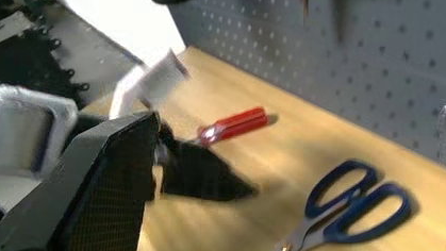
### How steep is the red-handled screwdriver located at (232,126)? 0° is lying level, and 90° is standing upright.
0°

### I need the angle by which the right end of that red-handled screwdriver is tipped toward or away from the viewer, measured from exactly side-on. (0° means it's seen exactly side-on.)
toward by 5°

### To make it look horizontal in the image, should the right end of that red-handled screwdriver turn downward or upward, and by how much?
turn it down by 20°

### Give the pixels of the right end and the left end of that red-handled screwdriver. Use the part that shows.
(268,113) and (196,140)

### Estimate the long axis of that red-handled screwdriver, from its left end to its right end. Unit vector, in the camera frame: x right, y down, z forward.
(0.93, -0.34, -0.10)

